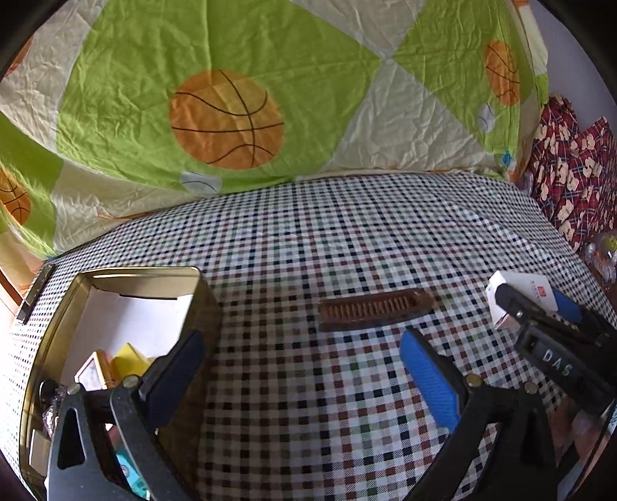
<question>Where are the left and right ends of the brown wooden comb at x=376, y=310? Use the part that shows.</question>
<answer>x=318, y=318 and x=434, y=299</answer>
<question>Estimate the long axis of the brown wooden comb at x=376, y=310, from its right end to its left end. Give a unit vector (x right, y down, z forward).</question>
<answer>(-0.99, 0.11, -0.02)</answer>
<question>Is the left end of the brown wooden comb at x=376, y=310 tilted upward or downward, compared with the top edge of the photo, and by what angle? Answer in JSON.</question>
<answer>{"direction": "down", "degrees": 9}</answer>
